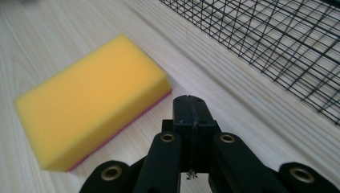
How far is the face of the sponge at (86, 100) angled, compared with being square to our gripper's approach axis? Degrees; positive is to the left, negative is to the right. 8
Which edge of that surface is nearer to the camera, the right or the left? right
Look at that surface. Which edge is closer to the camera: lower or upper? lower
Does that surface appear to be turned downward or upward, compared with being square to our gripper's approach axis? up
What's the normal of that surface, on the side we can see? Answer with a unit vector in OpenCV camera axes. [-0.09, -0.46, -0.88]
